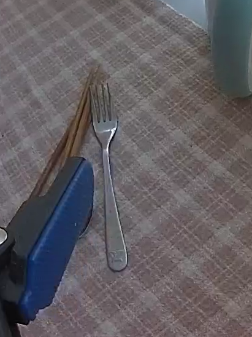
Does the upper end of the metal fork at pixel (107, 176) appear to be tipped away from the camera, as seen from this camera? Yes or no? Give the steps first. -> Ends: upper (100, 81); lower (118, 271)
Axis, lower to upper (right, down, forward): [-0.10, -0.89, 0.46]
Result: Yes.
